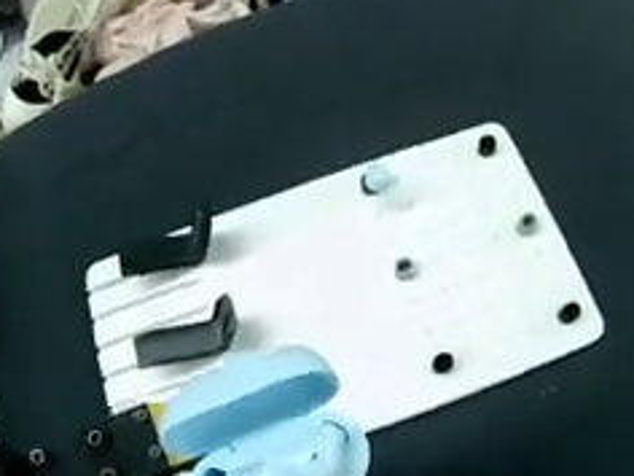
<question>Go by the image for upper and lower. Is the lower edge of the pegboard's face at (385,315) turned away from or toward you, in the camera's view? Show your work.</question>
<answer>Normal (right, down, forward): [-0.15, -0.40, -0.91]
Result: Toward me</answer>
